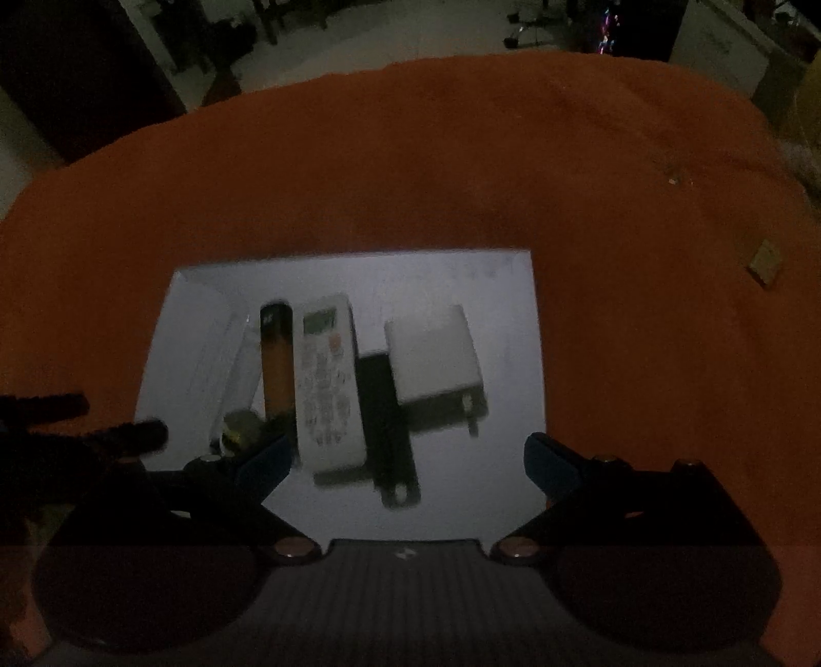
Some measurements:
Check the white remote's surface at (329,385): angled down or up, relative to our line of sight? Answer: Up
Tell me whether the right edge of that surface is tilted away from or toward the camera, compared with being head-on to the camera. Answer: Toward
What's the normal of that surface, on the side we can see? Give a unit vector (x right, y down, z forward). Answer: x=-0.15, y=-0.46, z=-0.88
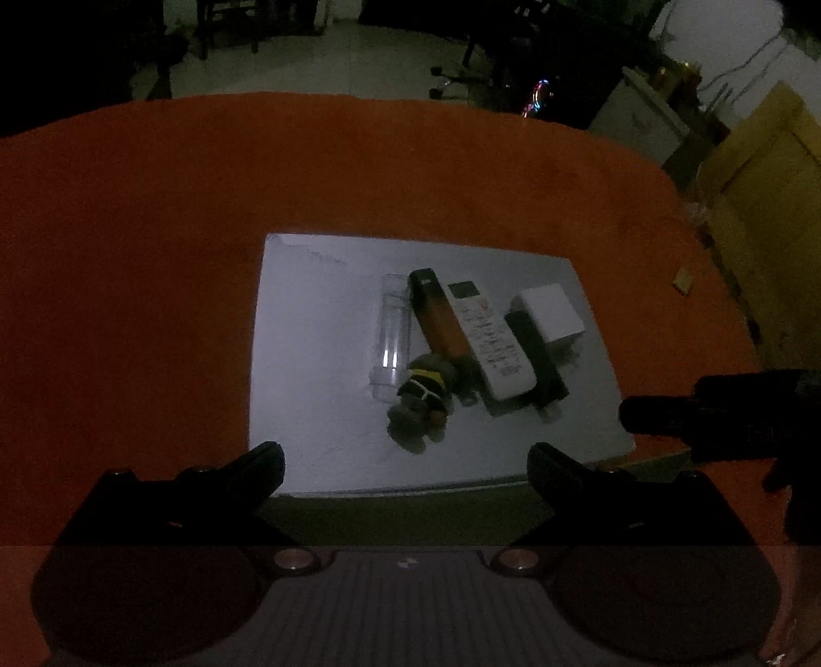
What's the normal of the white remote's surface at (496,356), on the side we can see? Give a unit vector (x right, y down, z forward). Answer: x=0.19, y=-0.54, z=-0.82
